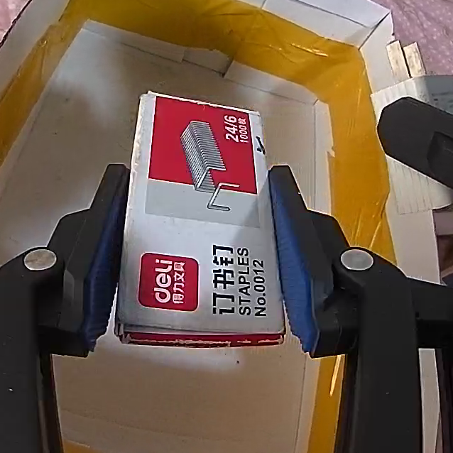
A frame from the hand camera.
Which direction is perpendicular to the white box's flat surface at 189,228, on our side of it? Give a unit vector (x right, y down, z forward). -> [0.28, -0.45, -0.85]
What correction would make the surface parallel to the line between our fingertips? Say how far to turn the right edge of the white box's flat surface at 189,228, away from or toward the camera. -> Turn it toward the camera by 12 degrees
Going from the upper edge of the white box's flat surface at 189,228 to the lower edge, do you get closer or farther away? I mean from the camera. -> Closer
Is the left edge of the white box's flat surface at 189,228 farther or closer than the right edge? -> Closer
